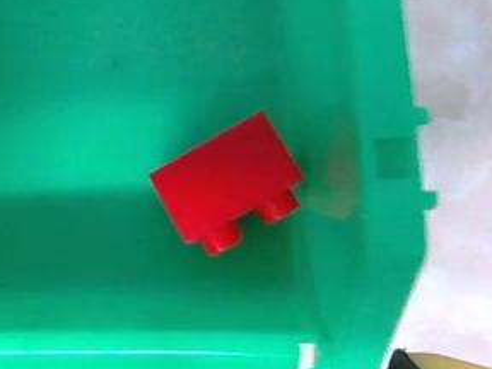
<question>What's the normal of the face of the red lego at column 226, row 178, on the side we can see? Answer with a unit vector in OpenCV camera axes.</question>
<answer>x=0.03, y=-0.10, z=-0.99</answer>
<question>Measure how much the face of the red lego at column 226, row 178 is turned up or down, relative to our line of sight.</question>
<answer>6° up</answer>
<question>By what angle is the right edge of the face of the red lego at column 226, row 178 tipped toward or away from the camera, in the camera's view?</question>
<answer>0°</answer>
